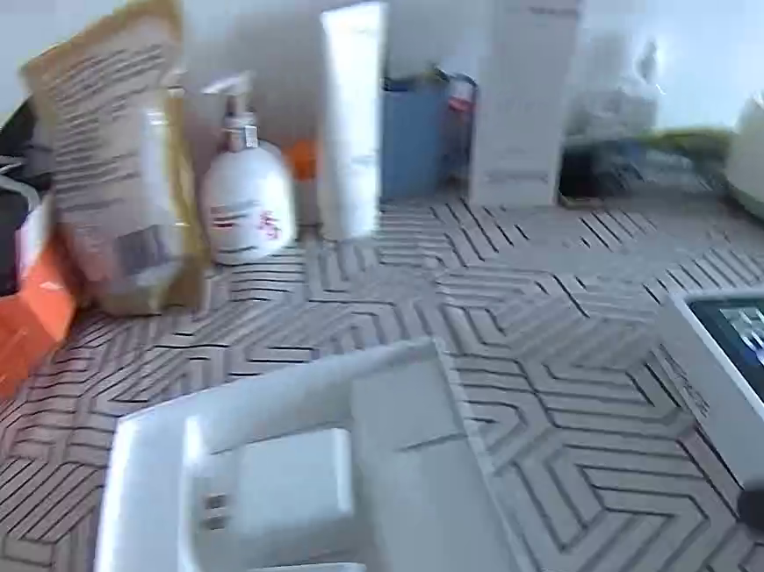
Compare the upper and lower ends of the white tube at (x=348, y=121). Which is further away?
Lower.

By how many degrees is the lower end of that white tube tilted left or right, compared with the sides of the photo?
1° left.

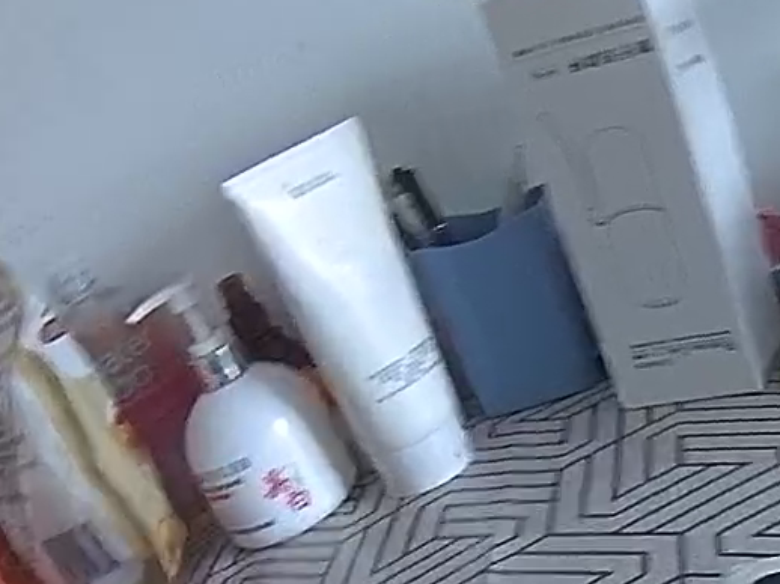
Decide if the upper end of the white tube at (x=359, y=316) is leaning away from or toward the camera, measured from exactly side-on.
Toward.

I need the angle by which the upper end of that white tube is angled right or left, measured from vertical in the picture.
23° left.

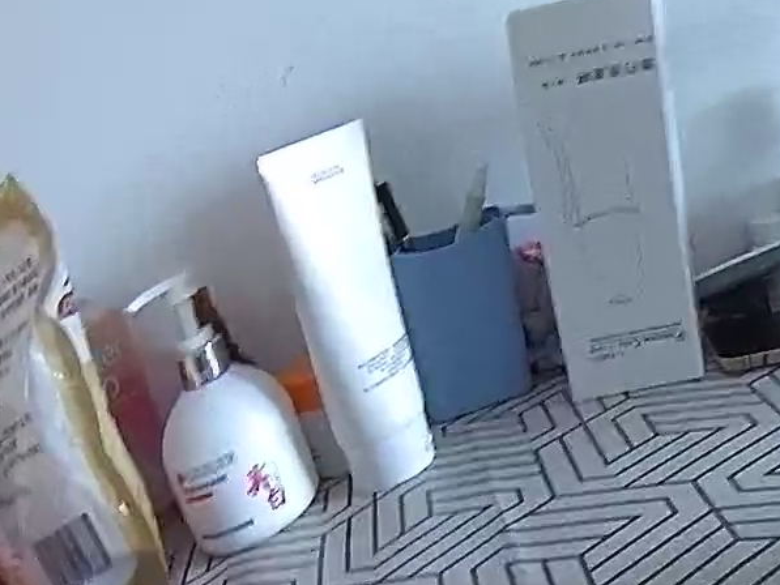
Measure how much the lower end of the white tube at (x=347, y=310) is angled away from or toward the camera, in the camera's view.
7° away.

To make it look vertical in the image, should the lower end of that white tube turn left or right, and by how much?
Turn it 13° left.

